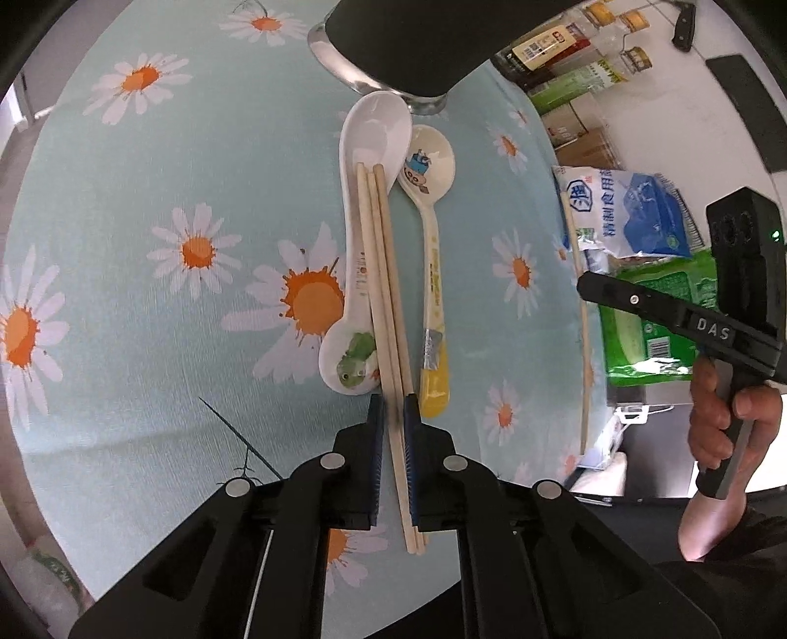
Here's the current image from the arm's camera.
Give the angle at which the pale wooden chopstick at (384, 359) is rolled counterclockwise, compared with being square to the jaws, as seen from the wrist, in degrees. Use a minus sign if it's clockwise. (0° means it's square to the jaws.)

8

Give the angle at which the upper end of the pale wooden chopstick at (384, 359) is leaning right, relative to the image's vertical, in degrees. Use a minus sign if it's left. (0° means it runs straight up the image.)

-8

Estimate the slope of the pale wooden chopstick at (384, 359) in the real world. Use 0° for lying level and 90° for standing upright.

4 deg

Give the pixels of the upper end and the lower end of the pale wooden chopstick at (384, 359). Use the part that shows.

(360, 162) and (412, 553)

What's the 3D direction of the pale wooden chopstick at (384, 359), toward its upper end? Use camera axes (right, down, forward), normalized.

(-0.13, -0.99, 0.01)

